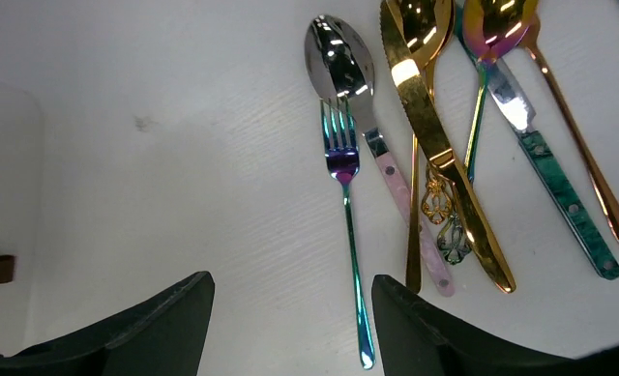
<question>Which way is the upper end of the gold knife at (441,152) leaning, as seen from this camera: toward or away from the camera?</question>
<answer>Toward</answer>
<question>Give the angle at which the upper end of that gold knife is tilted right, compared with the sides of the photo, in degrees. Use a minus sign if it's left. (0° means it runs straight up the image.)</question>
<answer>-25</answer>
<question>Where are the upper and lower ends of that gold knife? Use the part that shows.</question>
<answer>(372,7) and (507,293)</answer>
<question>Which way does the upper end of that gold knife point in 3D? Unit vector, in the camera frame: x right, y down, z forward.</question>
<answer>x=-0.49, y=-0.87, z=-0.09</answer>
